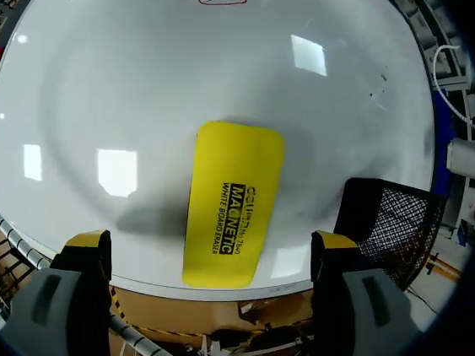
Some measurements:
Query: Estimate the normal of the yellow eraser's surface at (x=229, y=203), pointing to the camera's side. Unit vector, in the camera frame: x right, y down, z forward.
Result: (0.20, 0.19, -0.96)
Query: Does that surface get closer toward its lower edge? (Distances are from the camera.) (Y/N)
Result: N
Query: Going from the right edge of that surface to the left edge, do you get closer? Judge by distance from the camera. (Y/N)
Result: Y
